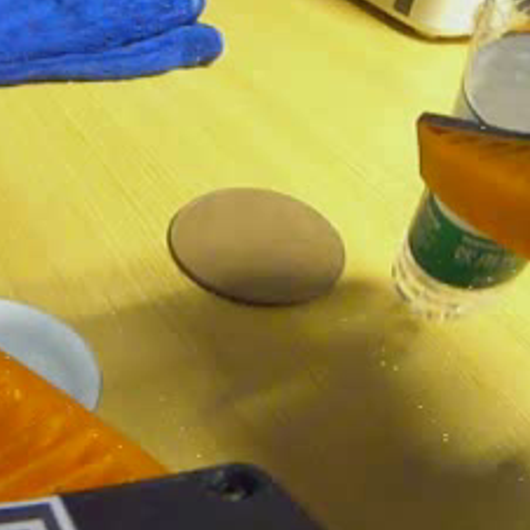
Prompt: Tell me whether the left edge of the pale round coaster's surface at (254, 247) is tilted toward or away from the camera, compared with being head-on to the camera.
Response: Toward the camera

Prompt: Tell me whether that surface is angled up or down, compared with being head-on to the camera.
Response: Up

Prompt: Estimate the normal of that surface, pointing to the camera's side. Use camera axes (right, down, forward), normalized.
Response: x=0.30, y=-0.69, z=-0.66

